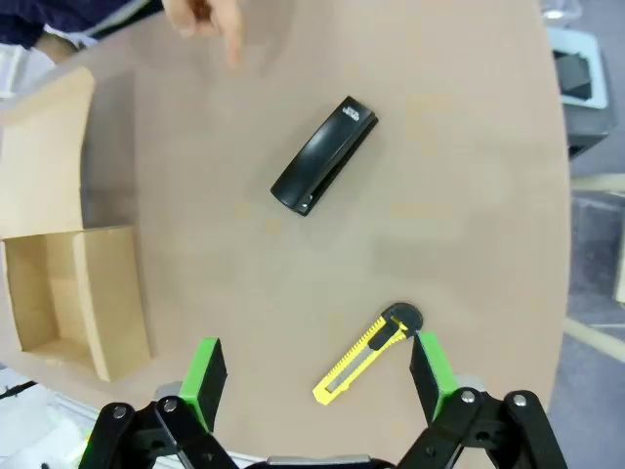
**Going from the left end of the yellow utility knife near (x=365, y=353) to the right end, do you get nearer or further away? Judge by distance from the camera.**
Nearer

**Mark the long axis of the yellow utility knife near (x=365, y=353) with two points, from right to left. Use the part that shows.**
(x=413, y=304) and (x=315, y=400)

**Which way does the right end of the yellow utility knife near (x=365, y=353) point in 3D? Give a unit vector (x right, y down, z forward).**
[0.59, -0.76, -0.29]

